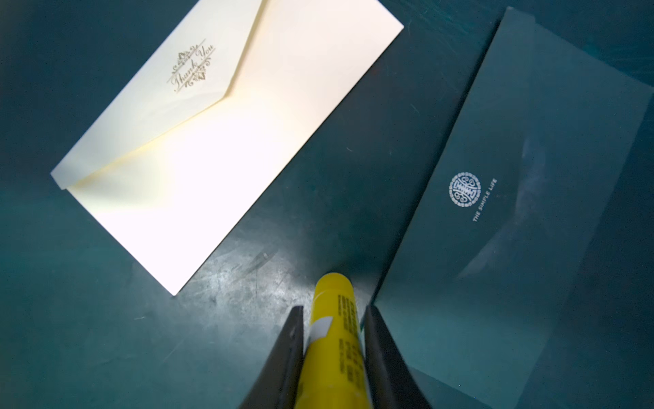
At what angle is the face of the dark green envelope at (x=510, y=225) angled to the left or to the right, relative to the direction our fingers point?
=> to the right by 1°
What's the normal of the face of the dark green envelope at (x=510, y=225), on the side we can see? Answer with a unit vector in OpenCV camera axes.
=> [0.01, 0.05, -1.00]
